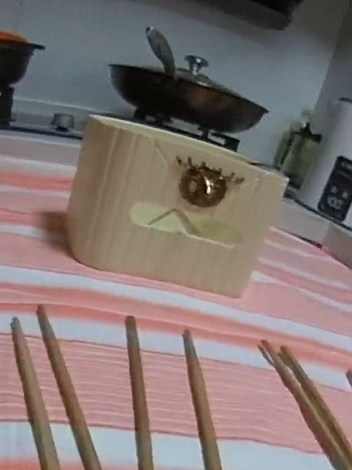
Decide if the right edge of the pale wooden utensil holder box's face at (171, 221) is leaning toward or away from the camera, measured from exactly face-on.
away
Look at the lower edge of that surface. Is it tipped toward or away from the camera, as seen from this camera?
away
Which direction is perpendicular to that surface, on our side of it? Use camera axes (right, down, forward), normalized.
x=0.27, y=0.32, z=-0.91
